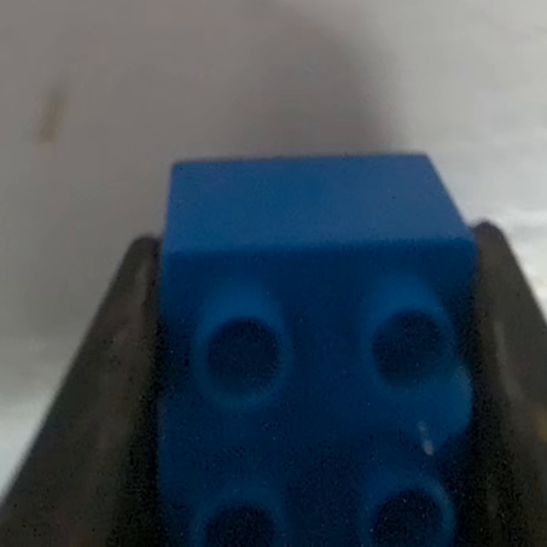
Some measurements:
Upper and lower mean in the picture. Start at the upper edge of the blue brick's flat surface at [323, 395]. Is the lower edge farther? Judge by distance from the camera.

yes

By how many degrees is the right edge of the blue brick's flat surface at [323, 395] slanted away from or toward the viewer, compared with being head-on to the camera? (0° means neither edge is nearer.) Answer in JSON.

{"direction": "away", "degrees": 5}

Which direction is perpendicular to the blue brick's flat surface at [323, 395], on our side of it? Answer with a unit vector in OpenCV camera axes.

x=0.03, y=0.29, z=-0.96

